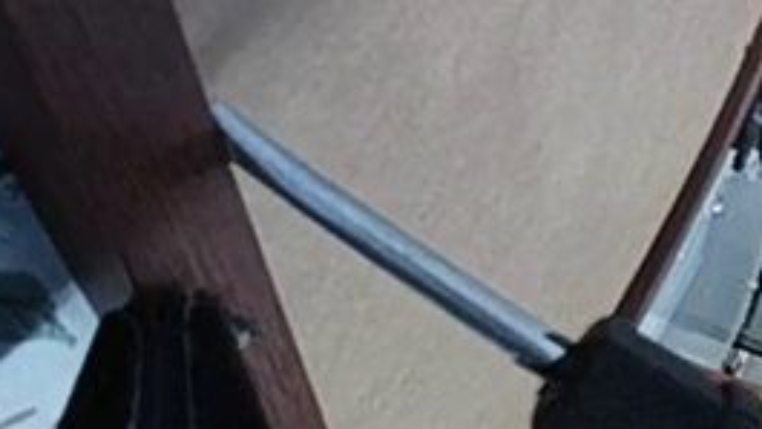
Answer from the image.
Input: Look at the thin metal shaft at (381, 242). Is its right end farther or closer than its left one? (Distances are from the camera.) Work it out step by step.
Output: Ends: right (560, 360); left (205, 119)
Axis, left to right (right, down, forward): [0.81, 0.56, -0.17]
Result: closer
